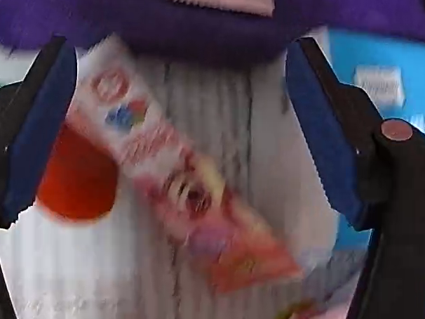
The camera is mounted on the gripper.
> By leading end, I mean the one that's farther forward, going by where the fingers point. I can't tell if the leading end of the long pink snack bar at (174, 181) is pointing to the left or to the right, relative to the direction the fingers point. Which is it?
left
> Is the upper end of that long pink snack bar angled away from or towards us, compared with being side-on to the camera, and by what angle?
towards by 4°
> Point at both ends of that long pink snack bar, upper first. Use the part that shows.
(79, 57) and (279, 293)
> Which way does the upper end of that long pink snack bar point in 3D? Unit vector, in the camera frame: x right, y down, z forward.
(-0.63, -0.77, -0.07)
